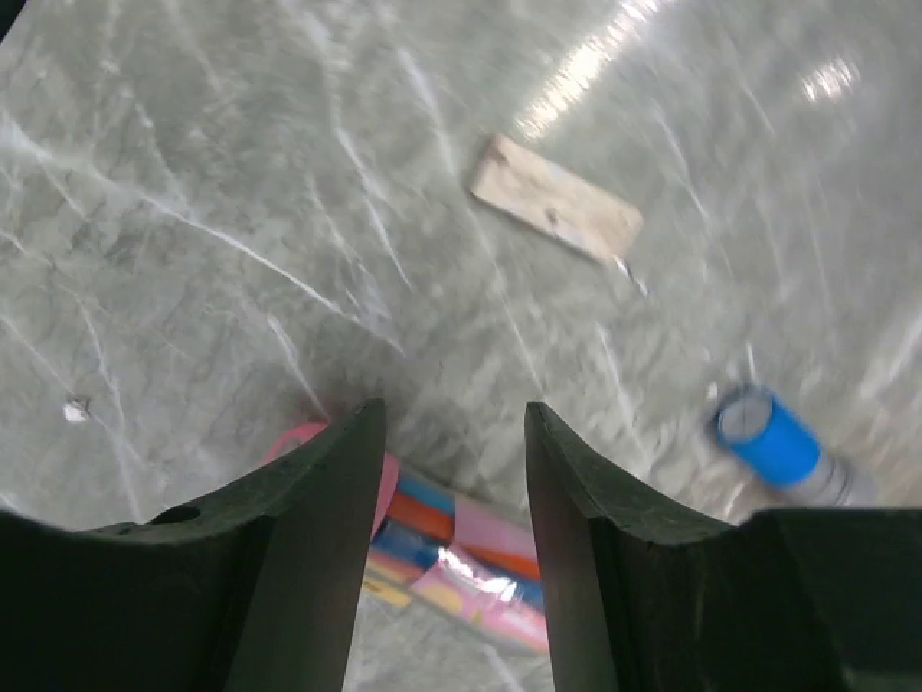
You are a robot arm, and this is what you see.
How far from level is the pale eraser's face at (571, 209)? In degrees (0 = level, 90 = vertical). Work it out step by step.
Normal (right, down, forward): [0.11, 0.43, -0.90]
Up: [0.09, 0.41, -0.91]
Result: 2 deg.
